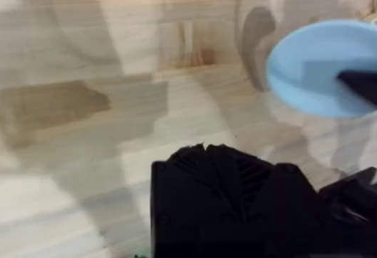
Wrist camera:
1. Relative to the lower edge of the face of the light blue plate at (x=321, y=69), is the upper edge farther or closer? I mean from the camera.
Closer.
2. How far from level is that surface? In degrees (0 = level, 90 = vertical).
61 degrees.
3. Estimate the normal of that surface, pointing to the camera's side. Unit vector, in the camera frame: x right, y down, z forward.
[-0.39, 0.75, -0.53]
